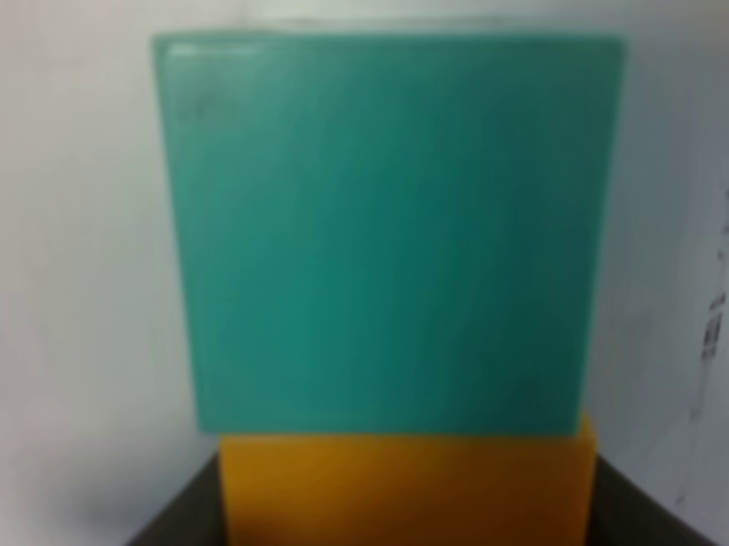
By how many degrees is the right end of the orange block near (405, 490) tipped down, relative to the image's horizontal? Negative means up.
1
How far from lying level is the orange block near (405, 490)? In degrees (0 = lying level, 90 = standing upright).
1°
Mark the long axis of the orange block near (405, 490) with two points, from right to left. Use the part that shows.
(600, 494) and (217, 487)
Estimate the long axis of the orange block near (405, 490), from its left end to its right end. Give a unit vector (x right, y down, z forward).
(1.00, 0.02, -0.01)
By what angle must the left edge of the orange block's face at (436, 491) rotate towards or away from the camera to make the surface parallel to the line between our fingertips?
Turn it 2° towards the camera
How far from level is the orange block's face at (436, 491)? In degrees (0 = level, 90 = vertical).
4°
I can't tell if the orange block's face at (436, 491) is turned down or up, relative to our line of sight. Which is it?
Down
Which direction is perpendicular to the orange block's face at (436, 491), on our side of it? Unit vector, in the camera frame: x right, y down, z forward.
(0.00, 0.32, -0.95)
